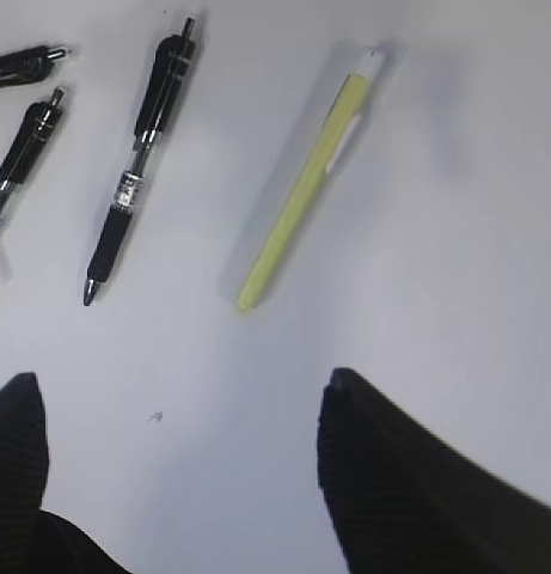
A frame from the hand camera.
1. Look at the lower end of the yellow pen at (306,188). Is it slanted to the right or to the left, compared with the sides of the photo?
left
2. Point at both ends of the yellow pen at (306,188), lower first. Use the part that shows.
(243,310) and (378,51)
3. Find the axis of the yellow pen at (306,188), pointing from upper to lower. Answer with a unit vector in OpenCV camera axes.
[-0.45, 0.85, 0.26]
